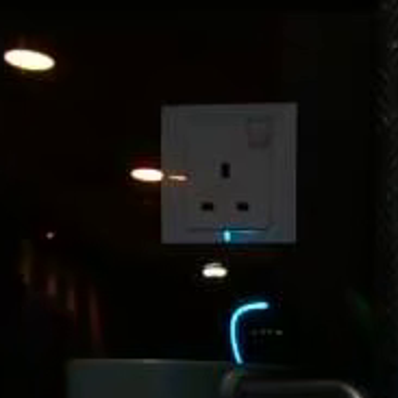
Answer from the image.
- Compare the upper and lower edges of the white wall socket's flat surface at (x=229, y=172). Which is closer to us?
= The lower edge.
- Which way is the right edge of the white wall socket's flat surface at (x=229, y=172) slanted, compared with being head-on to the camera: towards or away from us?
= Towards us.
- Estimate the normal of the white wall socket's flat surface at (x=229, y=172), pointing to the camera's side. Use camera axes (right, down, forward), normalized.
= [-0.23, -0.20, -0.95]
